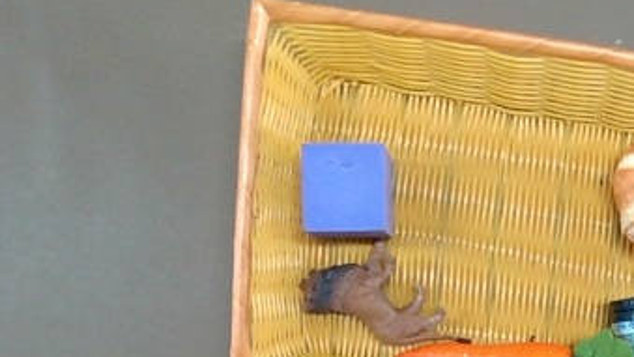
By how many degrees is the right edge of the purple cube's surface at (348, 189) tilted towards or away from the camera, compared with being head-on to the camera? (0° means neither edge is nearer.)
Towards the camera by 7°.
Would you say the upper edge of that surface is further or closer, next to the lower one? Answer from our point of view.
Further.
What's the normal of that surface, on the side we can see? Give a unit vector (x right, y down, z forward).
(-0.16, -0.18, -0.97)
